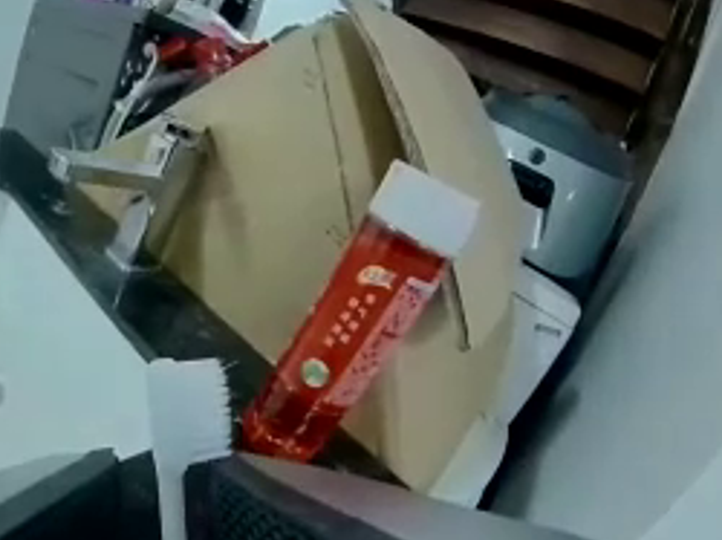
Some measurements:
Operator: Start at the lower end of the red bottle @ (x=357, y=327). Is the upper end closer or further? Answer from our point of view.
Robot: closer
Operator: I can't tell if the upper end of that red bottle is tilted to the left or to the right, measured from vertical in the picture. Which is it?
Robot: right
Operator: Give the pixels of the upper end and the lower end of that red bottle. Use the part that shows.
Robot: (x=442, y=183) and (x=261, y=462)
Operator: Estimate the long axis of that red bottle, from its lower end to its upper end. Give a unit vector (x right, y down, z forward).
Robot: x=0.49, y=-0.84, z=-0.24
